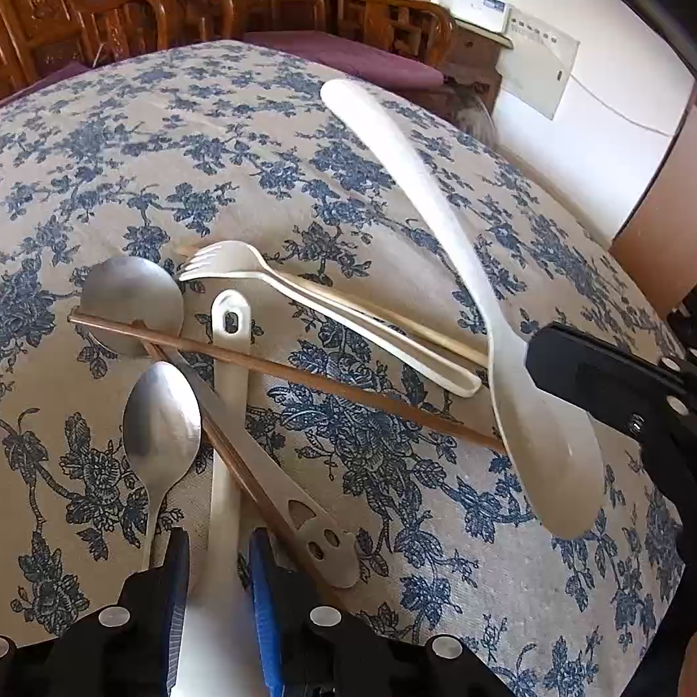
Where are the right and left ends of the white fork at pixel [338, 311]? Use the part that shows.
[475, 395] and [192, 243]

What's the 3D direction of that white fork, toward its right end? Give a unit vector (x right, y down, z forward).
x=0.87, y=0.47, z=0.10

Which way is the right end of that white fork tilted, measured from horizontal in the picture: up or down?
down

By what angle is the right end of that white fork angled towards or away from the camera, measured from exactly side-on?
away by 3 deg

